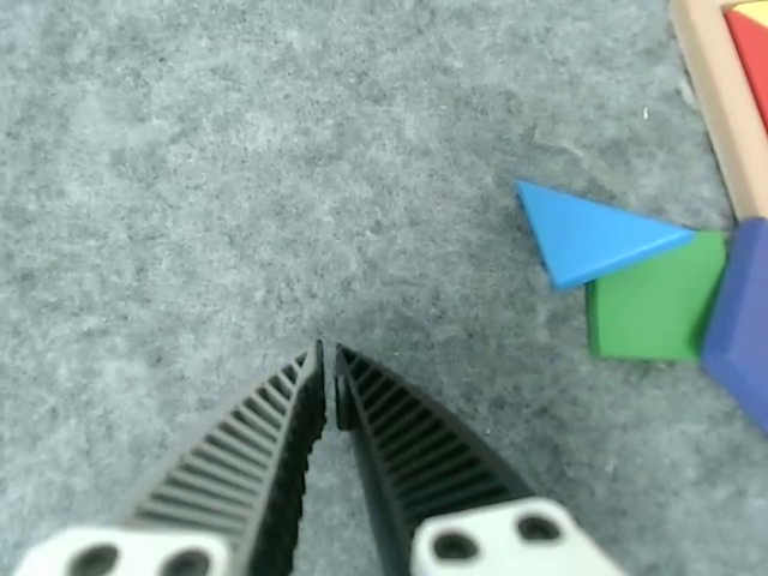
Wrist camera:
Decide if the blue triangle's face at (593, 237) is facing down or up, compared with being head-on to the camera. Up.
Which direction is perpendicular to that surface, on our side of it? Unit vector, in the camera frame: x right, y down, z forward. [-0.42, -0.25, -0.87]
